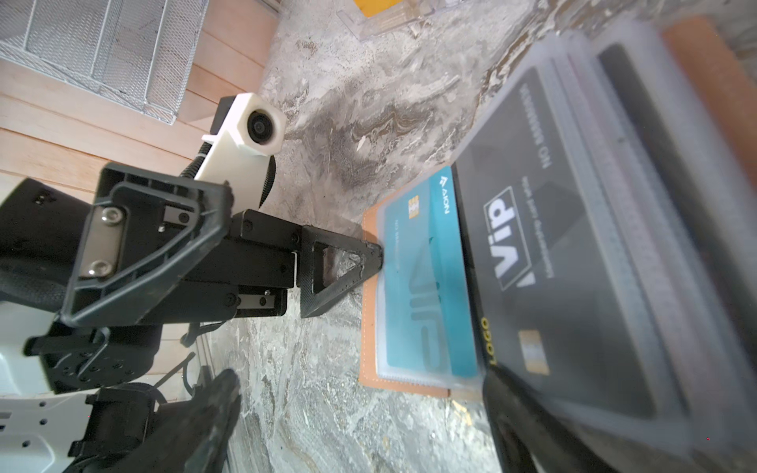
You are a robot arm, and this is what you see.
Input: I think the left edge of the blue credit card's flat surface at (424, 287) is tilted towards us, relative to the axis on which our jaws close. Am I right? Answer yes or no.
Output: no
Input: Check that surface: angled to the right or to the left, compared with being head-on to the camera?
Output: left
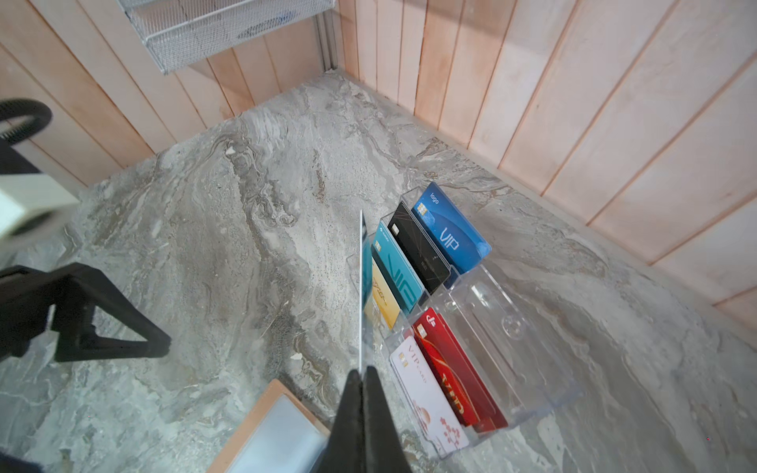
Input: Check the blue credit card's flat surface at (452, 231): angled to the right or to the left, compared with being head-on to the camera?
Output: left
